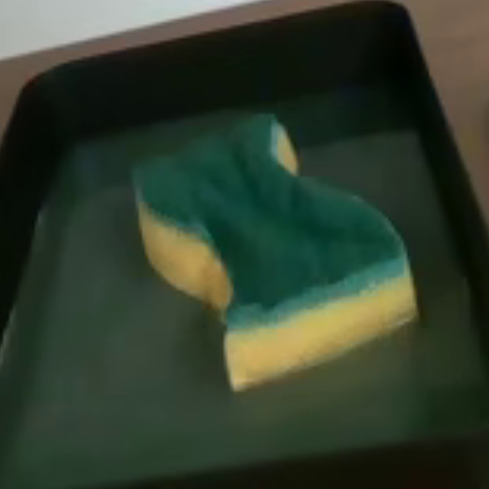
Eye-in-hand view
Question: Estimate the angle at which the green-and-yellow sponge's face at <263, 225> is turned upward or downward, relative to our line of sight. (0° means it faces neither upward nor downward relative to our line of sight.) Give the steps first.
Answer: Normal (right, down, forward): [-0.24, -0.74, -0.62]
Result: 51° upward.

